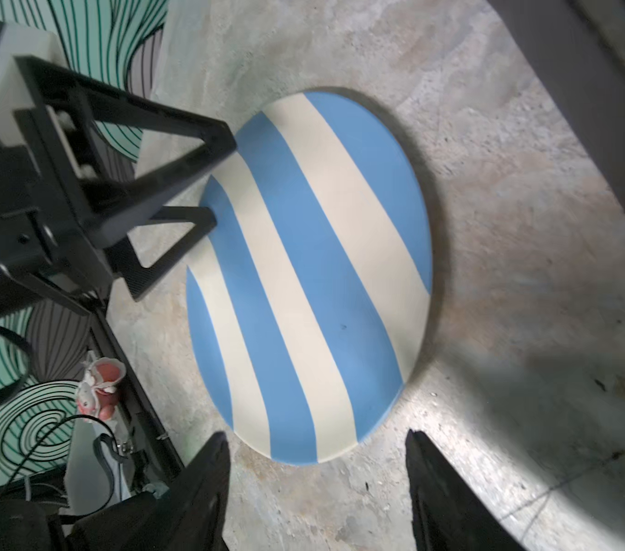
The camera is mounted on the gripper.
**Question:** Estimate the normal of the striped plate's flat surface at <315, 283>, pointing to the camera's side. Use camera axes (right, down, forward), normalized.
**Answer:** [-0.64, -0.05, -0.77]

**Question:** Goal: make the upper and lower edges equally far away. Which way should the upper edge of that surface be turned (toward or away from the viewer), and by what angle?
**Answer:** turn it toward the viewer by 2 degrees

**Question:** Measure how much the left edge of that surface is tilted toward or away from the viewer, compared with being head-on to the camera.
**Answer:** away by 39 degrees

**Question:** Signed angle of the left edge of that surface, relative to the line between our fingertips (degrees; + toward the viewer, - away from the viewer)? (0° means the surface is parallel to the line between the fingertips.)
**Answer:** -40

